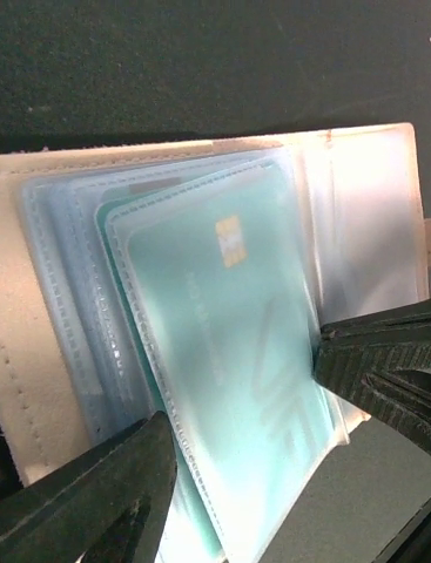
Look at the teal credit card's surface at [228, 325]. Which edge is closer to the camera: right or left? left
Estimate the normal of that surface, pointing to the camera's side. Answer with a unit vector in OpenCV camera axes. (0.67, 0.03, -0.74)
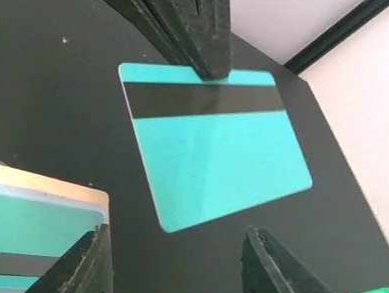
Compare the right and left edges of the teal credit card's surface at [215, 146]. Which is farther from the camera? right
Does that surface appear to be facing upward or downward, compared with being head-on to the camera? up
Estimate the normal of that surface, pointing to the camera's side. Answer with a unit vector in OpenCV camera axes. (0.64, -0.33, -0.69)
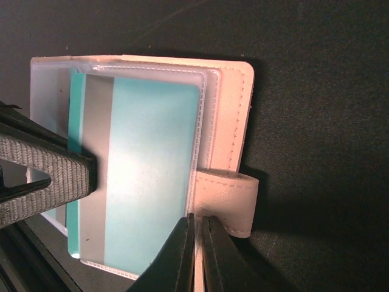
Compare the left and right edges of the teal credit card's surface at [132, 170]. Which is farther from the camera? left
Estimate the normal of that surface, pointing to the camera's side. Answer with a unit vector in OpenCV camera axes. (-0.23, 0.13, -0.96)
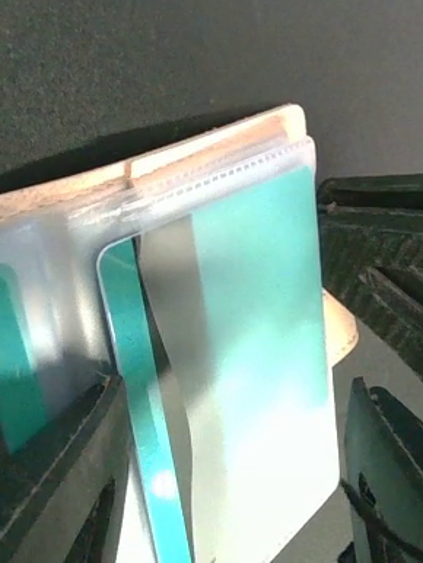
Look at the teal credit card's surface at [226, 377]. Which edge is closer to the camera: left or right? left
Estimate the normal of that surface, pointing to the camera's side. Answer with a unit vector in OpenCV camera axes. (0.69, 0.24, -0.68)
